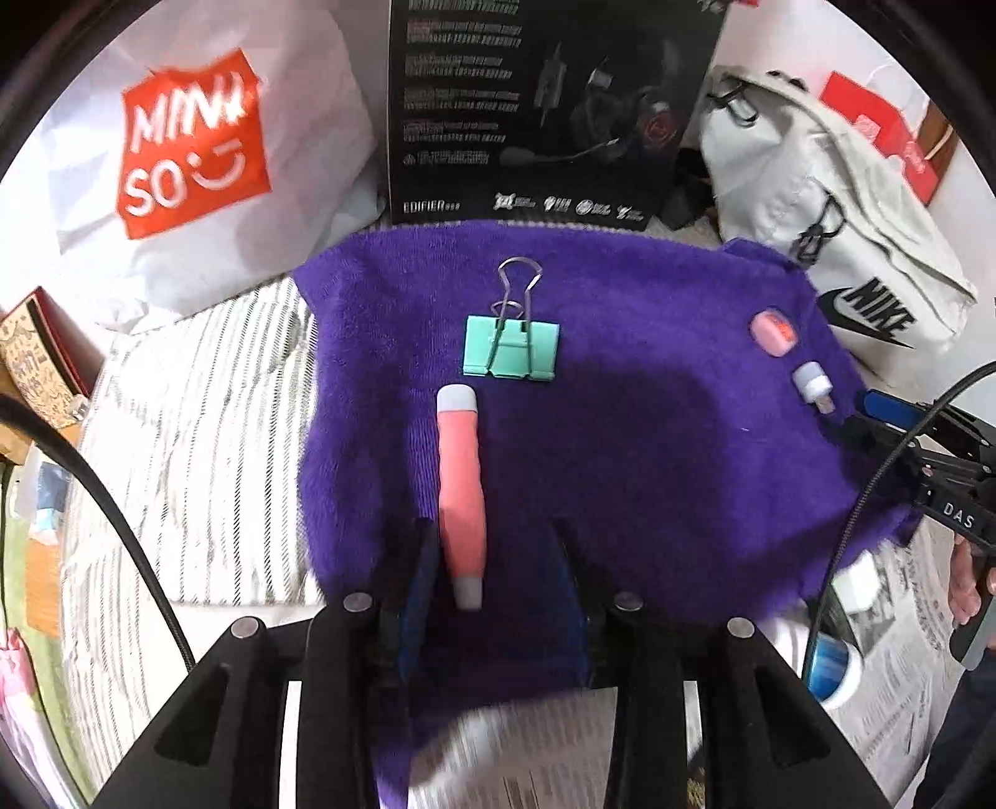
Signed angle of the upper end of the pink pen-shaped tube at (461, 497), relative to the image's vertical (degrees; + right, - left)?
-3
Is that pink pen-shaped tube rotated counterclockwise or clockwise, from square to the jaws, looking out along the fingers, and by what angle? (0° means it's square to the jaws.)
Counterclockwise by 6 deg.
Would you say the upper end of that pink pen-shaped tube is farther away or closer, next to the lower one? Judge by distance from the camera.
Farther away.
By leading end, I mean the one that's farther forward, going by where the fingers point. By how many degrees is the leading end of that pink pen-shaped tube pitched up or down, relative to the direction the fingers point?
Up by 47 deg.
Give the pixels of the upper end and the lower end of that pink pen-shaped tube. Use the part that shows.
(456, 384) and (467, 610)
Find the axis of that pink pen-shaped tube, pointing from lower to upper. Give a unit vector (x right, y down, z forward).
[-0.08, -0.85, 0.52]
